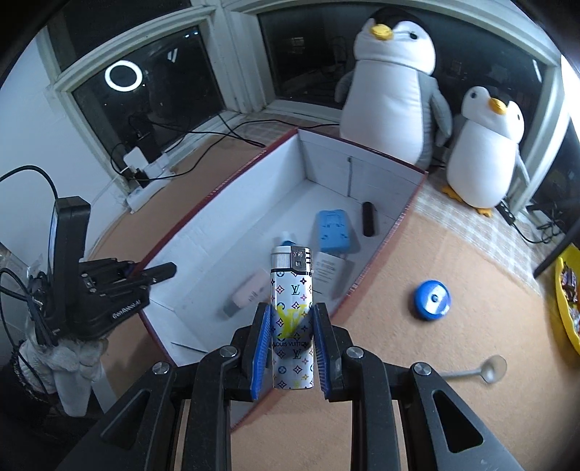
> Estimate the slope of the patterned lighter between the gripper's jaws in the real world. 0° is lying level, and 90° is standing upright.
18°
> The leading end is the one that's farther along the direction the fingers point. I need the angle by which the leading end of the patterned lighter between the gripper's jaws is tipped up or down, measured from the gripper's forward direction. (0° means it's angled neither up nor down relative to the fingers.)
62° up
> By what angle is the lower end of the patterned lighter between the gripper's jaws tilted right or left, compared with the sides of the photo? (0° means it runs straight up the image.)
1° right
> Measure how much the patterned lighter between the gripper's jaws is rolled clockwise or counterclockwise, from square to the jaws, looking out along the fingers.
2° counterclockwise
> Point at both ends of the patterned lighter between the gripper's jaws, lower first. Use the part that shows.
column 293, row 388 and column 290, row 244
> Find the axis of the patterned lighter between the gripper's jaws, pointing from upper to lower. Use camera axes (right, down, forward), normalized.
x=0.02, y=0.96, z=-0.29
